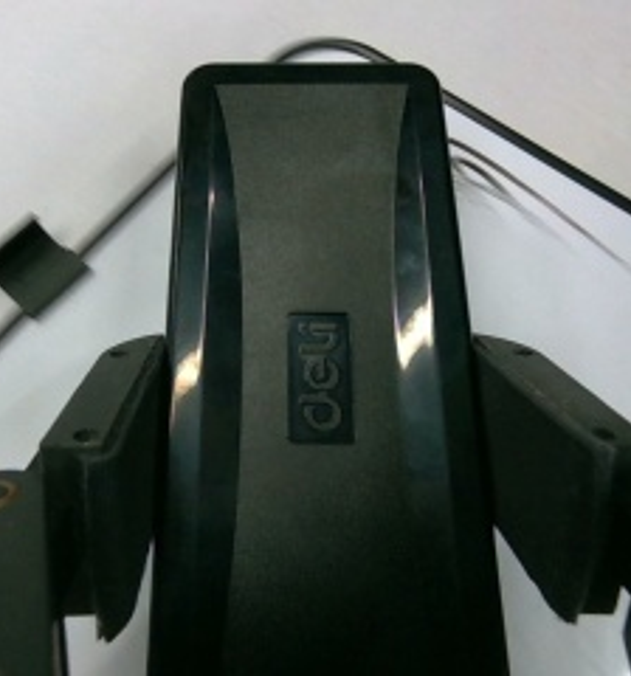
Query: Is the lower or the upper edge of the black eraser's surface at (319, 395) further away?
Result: The upper edge.
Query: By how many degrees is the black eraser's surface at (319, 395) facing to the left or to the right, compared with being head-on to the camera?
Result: To the right by 5 deg.
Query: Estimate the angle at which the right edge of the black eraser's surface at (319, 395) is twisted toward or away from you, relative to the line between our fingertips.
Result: 0 deg.
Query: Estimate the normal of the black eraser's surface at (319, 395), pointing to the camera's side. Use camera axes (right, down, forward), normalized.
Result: (0.07, -0.38, -0.92)
